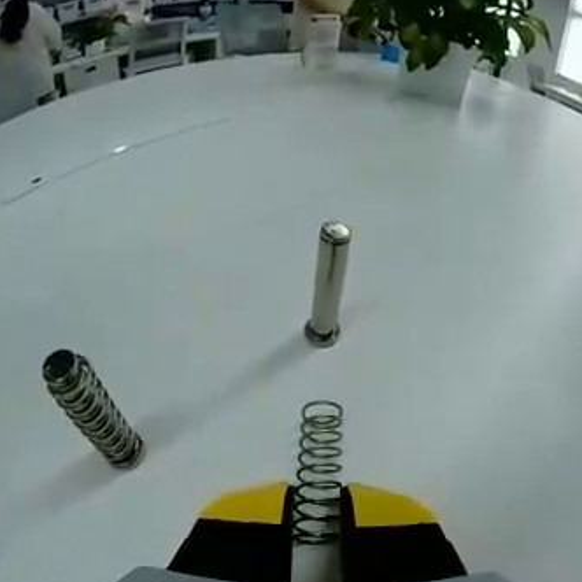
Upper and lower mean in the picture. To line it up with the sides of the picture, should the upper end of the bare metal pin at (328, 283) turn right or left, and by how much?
Turn it left by 8 degrees
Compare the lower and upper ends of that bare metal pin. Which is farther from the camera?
The lower end
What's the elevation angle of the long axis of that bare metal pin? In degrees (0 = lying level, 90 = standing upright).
89 degrees
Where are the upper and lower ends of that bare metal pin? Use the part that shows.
(337, 221) and (320, 346)
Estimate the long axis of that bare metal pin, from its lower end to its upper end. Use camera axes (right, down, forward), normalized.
(0.03, -0.73, -0.69)
